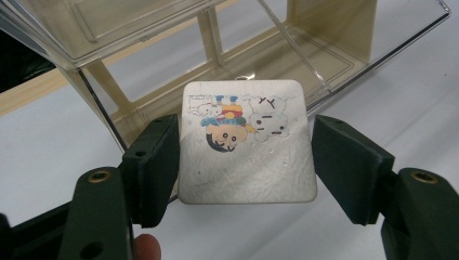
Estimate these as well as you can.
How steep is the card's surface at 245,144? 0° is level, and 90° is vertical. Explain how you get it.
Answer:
Normal (right, down, forward): [-0.03, -0.26, -0.97]
Up: [-0.12, -0.58, -0.81]
Result: 21°
